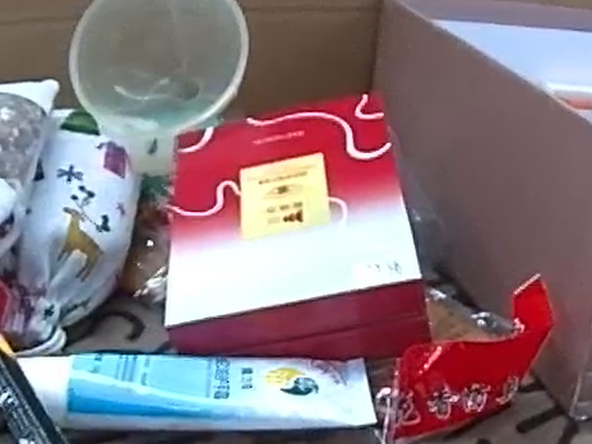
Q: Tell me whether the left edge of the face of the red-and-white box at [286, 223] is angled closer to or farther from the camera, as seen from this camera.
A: Farther
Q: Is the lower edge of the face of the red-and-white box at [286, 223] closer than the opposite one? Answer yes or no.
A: Yes
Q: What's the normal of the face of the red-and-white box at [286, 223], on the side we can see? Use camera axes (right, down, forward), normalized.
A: [-0.21, -0.76, -0.61]
